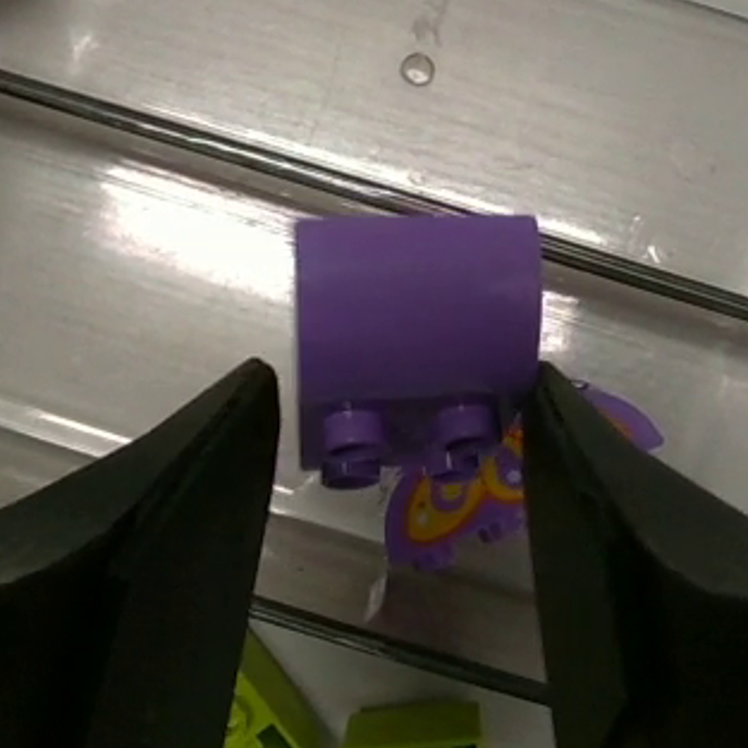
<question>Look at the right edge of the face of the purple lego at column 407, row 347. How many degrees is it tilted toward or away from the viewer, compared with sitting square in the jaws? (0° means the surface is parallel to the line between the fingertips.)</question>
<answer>away by 5°</answer>
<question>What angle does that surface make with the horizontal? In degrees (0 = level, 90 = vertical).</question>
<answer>17°</answer>
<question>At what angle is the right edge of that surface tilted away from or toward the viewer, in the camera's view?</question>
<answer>away by 3°</answer>
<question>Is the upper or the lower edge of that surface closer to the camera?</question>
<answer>upper</answer>
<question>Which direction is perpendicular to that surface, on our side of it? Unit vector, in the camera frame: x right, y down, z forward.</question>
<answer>(0.01, 0.32, -0.95)</answer>
